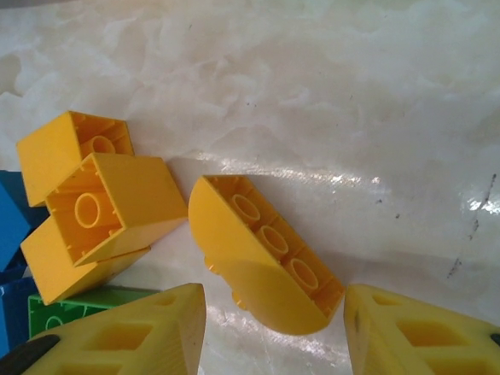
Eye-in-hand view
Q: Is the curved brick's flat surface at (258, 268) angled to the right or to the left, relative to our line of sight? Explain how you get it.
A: Normal (right, down, forward): x=-0.46, y=0.11, z=-0.88
Result: to the left
